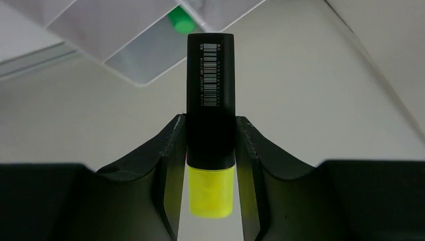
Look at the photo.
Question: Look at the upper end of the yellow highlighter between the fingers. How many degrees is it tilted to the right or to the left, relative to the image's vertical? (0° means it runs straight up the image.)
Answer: to the right by 1 deg

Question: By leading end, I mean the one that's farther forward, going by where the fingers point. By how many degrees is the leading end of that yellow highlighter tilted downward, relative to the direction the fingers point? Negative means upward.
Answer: -49

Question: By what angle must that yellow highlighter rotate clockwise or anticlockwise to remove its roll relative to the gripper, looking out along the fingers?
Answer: turn it anticlockwise by 2 deg

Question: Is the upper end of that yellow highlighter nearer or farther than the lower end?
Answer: nearer

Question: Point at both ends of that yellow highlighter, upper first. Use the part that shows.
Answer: 212,34 and 209,218

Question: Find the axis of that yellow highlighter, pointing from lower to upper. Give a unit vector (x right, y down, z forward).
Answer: (0.02, -0.96, -0.28)

